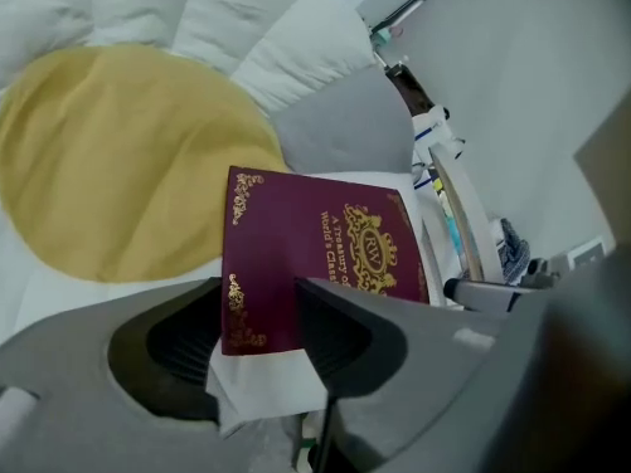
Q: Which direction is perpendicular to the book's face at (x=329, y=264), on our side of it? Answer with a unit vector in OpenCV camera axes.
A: (0.49, -0.27, -0.83)
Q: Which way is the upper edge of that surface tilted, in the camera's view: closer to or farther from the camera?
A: farther from the camera
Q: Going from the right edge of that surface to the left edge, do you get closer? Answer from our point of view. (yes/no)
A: yes
